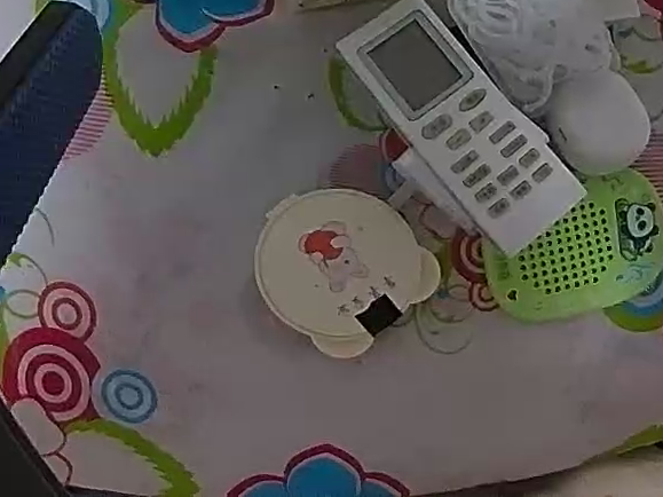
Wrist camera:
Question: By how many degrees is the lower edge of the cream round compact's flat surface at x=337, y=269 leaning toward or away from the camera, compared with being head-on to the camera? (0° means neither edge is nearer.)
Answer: 1° away.

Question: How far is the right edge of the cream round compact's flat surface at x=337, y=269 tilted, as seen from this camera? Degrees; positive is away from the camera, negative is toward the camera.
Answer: 1

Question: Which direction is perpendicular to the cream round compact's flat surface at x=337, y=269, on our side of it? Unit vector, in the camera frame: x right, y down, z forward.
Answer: [0.00, -0.01, -1.00]

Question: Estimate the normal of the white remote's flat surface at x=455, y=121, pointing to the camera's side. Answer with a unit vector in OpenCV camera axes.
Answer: [-0.02, -0.01, -1.00]

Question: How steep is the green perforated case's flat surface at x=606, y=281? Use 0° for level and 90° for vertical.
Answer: 1°.

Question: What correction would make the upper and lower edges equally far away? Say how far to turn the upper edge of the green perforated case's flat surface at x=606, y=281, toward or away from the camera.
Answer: Turn it 2° away from the camera.

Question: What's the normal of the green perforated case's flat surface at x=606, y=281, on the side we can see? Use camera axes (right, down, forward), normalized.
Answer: [-0.01, 0.00, -1.00]

